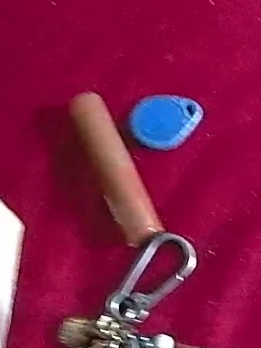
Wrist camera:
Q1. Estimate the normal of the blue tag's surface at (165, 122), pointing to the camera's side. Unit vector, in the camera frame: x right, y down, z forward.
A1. [-0.12, -0.32, -0.94]

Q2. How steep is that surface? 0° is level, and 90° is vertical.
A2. 3 deg.

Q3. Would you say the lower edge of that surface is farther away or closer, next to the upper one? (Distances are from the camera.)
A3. Closer.

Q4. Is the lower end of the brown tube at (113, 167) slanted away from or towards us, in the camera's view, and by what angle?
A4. 24 deg towards us.

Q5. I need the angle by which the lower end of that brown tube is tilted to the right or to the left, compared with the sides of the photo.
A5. 24 deg to the right.

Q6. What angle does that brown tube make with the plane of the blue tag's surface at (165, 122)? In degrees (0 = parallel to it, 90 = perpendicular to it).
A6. 2 deg.

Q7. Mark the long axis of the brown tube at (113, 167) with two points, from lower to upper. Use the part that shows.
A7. (147, 241) and (81, 93)

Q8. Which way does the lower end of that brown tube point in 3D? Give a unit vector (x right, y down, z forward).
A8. [0.39, 0.84, -0.36]

